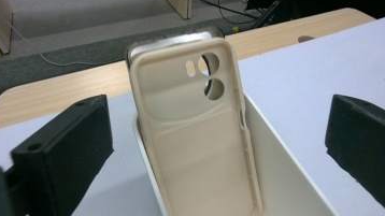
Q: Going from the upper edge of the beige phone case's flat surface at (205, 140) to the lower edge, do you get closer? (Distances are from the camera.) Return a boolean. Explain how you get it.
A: Normal (right, down, forward): [0.34, 0.17, -0.92]
Result: false
